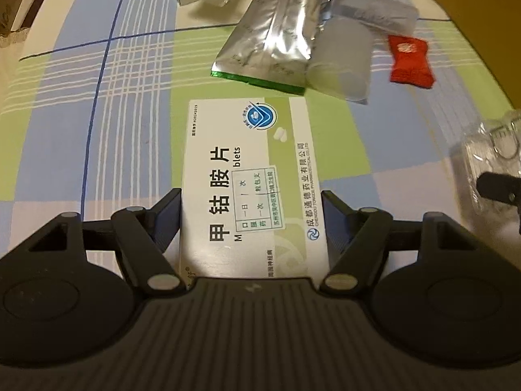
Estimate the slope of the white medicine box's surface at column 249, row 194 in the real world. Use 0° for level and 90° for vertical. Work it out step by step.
Normal (right, down, forward): x=0.05, y=-0.33, z=-0.94
Up: x=0.04, y=-0.28, z=-0.96
Result: 3°
